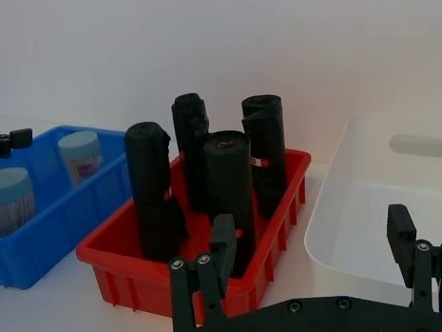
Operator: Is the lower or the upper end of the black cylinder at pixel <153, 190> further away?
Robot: the lower end
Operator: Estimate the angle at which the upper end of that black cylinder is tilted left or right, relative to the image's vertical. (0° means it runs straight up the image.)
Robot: 10° left
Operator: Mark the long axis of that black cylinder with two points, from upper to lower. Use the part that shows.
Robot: <141, 123> and <166, 261>
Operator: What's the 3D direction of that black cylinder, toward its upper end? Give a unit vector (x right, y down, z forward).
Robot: (-0.09, -0.84, -0.53)
